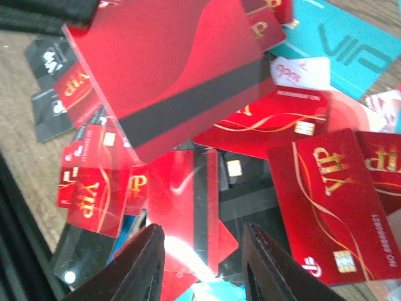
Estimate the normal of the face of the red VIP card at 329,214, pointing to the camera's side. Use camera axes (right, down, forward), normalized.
x=-0.34, y=-0.25, z=-0.91
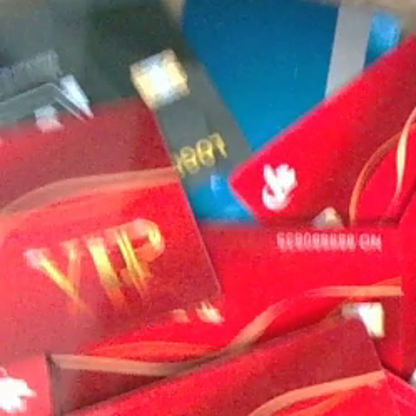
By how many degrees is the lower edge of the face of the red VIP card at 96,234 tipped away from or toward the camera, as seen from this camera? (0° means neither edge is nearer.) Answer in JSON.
{"direction": "away", "degrees": 2}
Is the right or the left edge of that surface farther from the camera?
Left
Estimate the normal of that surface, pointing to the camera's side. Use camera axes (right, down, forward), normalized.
x=-0.14, y=0.00, z=-0.99
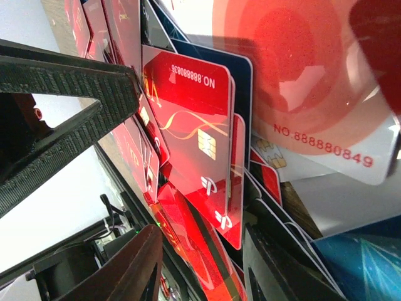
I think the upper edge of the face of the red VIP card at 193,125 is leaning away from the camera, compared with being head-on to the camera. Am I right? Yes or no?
No
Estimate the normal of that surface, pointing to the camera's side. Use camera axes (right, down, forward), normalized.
x=-0.83, y=0.32, z=-0.46
